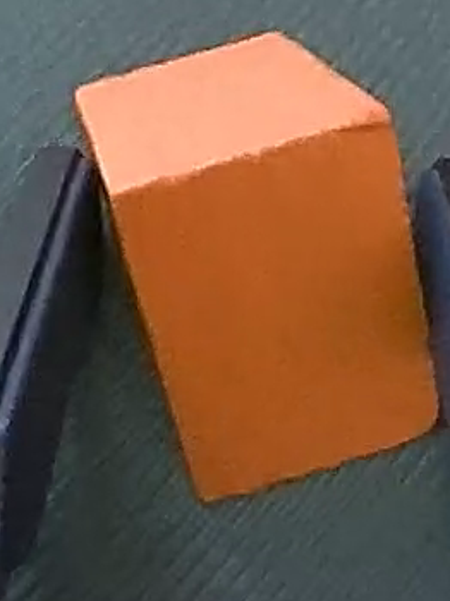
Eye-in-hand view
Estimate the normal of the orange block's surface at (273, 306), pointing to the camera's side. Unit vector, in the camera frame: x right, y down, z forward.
x=0.16, y=0.40, z=-0.90
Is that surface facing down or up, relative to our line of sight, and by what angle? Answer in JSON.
{"direction": "down", "degrees": 25}
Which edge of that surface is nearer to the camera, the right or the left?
left
